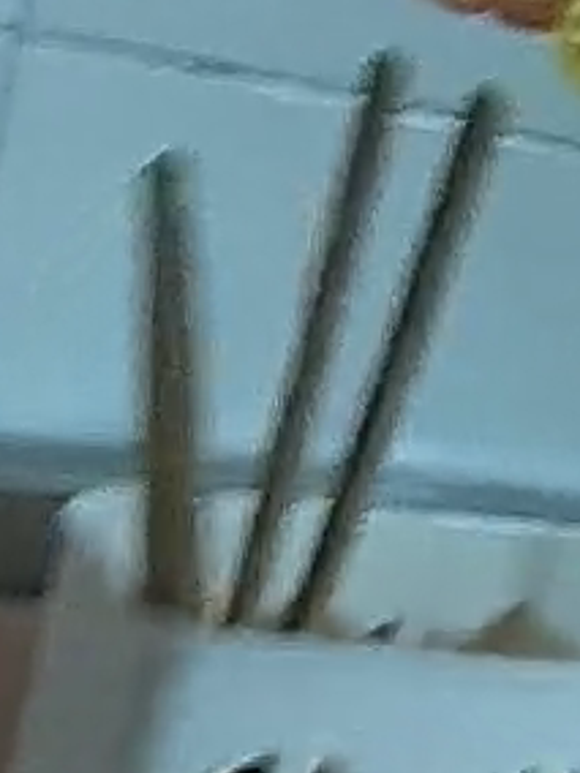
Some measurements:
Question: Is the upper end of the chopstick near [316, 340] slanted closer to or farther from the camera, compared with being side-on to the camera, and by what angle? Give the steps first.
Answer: Ends: upper [388, 51]; lower [238, 628]
Axis, lower to upper (right, down, forward): x=0.24, y=-0.91, z=-0.34
Result: closer to the camera by 19°

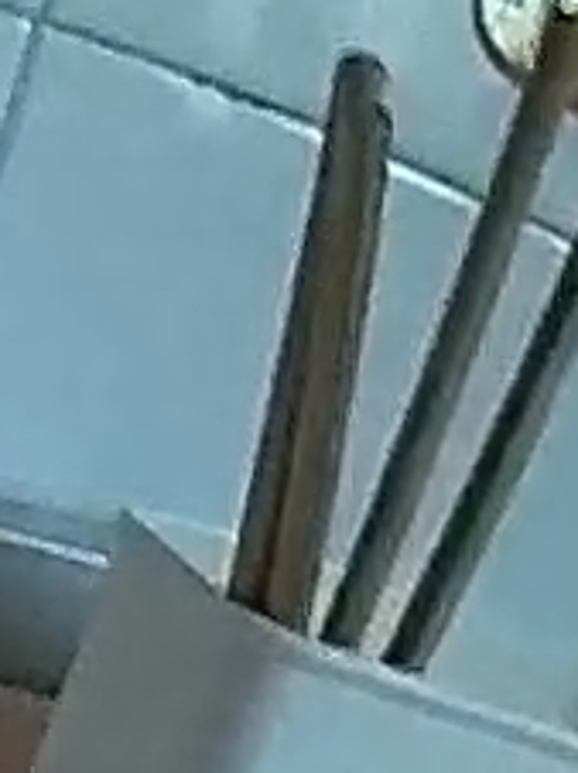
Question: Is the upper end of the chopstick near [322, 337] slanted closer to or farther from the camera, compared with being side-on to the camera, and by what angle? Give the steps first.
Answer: Ends: upper [370, 54]; lower [263, 619]
Axis, lower to upper (right, down, forward): x=0.19, y=-0.84, z=-0.51
Result: closer to the camera by 30°

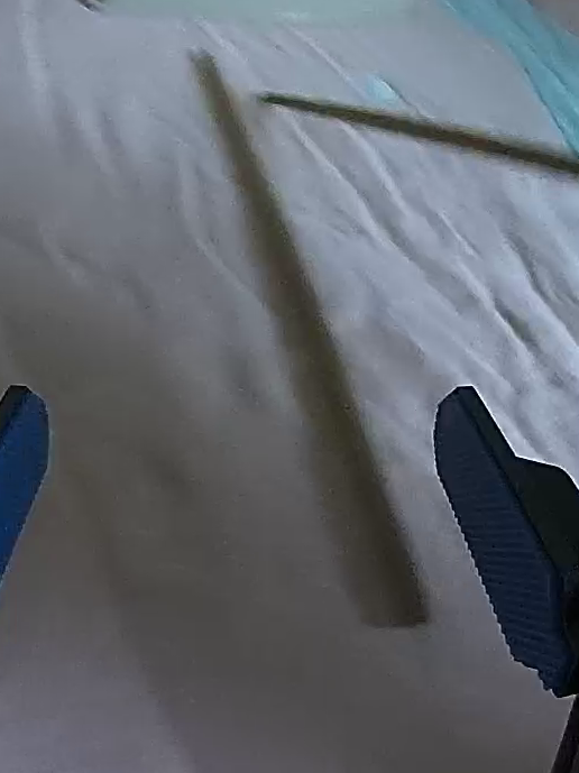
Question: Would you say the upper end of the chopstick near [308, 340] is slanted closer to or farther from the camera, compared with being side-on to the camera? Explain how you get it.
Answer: Ends: upper [207, 50]; lower [405, 628]
Axis, lower to upper (right, down, forward): x=-0.26, y=-0.85, z=0.47
Result: farther from the camera

